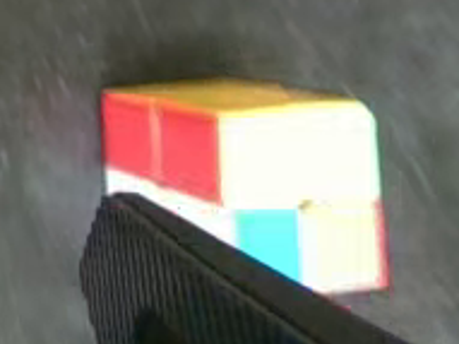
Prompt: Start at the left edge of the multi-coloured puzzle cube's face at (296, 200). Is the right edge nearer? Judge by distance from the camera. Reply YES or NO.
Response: NO

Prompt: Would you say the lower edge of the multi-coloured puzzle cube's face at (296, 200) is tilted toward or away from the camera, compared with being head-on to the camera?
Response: away

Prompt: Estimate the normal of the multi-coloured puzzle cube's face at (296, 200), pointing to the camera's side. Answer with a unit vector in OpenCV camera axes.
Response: (0.65, 0.19, -0.74)

